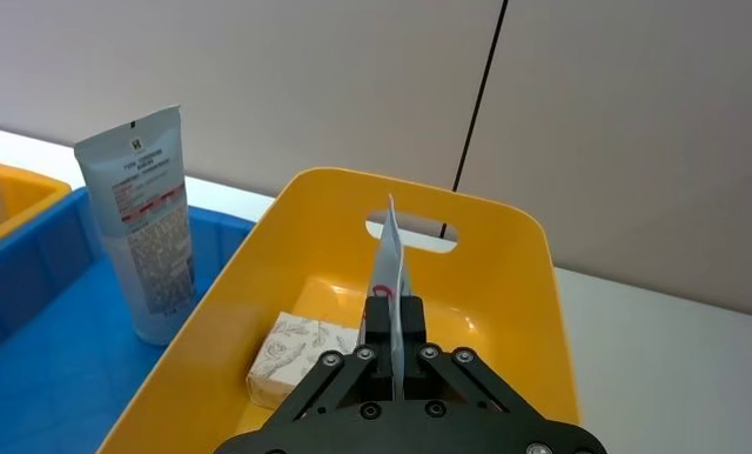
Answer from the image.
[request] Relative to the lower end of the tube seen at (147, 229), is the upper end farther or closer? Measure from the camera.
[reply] closer
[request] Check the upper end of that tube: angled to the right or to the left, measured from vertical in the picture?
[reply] left
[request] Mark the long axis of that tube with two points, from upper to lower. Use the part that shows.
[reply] (121, 107) and (172, 343)
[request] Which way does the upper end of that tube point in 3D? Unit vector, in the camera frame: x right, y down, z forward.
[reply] x=0.14, y=-0.80, z=-0.58
